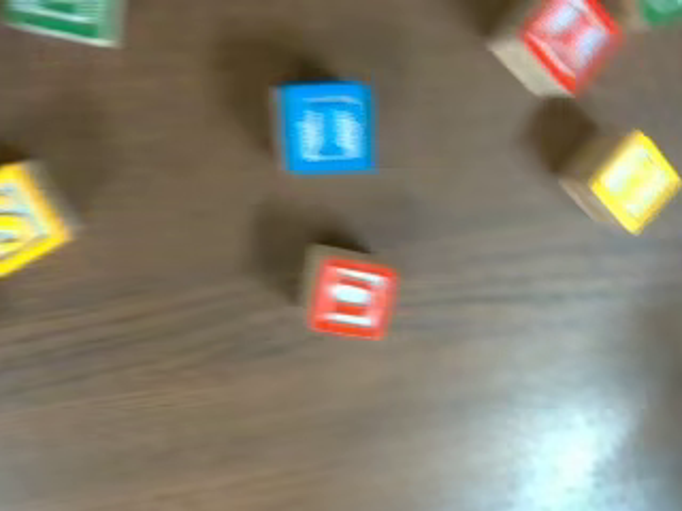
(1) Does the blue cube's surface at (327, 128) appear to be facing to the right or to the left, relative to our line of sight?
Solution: Right.
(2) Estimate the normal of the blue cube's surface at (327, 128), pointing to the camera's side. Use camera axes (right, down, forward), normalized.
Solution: (0.20, 0.21, -0.96)
